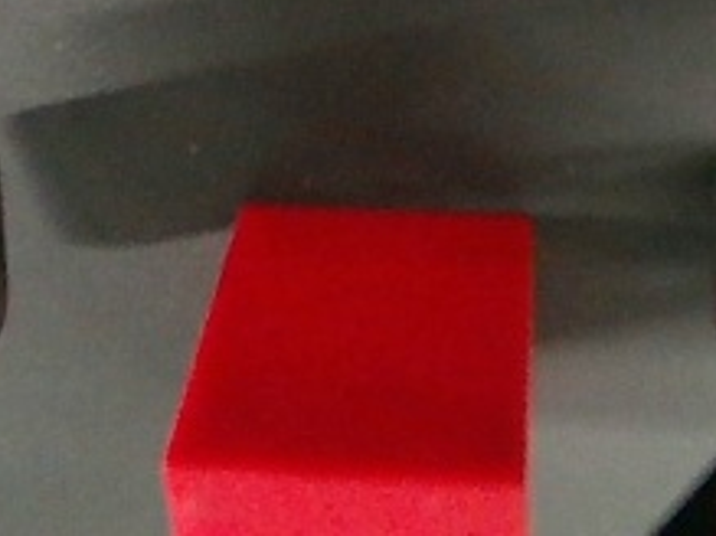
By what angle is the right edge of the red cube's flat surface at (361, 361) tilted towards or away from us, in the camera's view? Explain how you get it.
Normal (right, down, forward): (-0.07, -0.65, -0.75)
Result: Towards us by 5°
